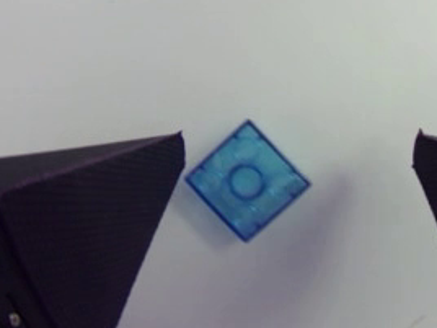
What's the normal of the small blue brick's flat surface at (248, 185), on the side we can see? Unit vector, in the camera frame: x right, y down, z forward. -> [-0.15, 0.09, -0.99]
